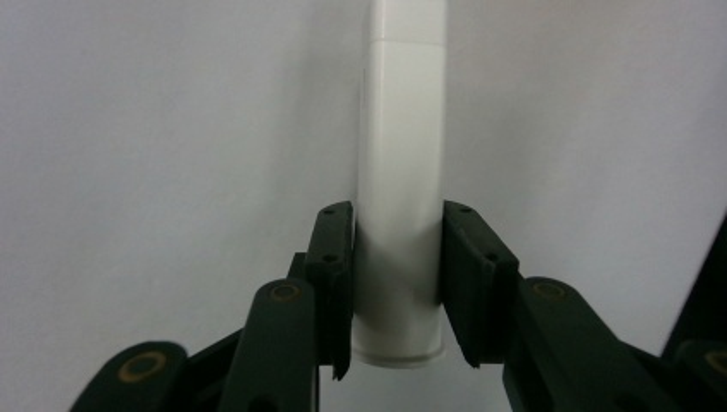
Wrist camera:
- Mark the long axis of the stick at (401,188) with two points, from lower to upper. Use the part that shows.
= (394,367) and (409,0)
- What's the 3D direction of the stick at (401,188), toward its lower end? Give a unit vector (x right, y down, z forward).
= (-0.04, 1.00, -0.01)
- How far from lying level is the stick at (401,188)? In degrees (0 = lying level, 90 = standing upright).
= 3 degrees.
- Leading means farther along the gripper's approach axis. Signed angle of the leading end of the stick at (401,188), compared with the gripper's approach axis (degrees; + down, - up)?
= -72
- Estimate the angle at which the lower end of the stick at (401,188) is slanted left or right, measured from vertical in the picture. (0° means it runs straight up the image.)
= 2 degrees left.
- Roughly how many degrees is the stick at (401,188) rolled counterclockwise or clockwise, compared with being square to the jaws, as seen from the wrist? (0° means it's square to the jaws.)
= 2 degrees clockwise.
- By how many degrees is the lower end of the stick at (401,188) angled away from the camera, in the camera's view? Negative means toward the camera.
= -4
